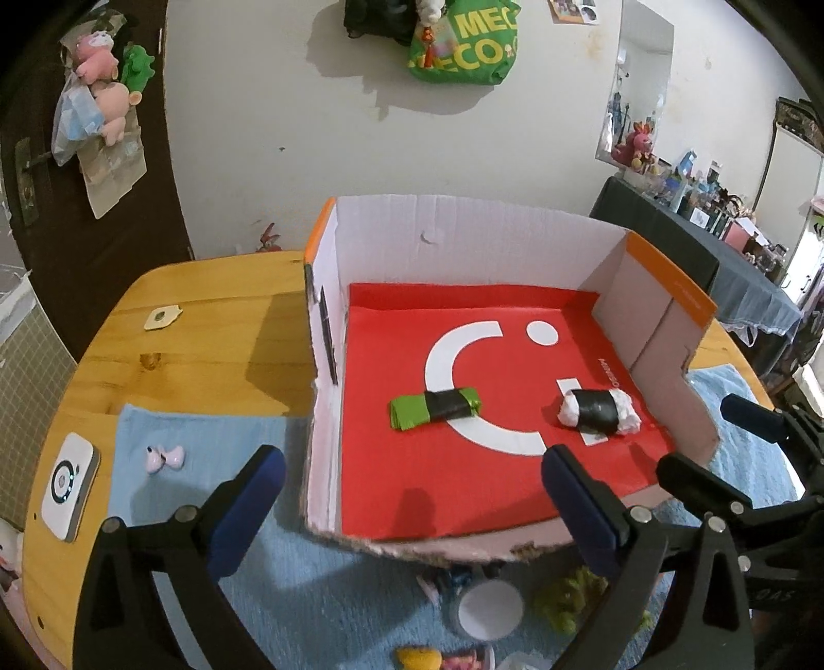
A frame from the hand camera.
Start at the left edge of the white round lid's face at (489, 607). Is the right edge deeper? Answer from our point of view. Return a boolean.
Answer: True
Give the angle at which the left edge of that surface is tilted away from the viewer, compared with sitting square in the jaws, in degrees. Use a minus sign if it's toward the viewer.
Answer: -4
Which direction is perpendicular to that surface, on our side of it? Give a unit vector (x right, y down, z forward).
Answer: [0.08, -0.72, -0.69]
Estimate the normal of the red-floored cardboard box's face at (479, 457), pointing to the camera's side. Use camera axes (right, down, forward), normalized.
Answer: [0.06, -0.75, -0.66]
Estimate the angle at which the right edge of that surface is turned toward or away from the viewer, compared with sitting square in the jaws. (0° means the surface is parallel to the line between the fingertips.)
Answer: Away from the viewer by 3 degrees
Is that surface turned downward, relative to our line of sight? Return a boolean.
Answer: False
